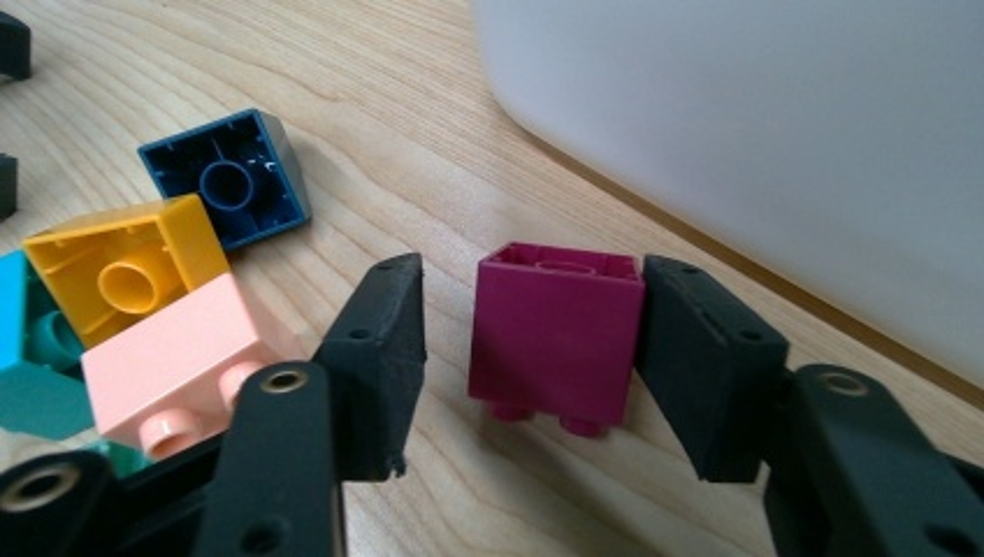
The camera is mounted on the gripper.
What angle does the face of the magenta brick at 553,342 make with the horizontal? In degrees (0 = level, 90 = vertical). 41 degrees
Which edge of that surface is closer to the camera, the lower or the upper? Upper
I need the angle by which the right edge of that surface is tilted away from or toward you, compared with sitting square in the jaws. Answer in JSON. {"direction": "toward", "degrees": 7}
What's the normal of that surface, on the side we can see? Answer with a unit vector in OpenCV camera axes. (-0.12, 0.19, -0.97)
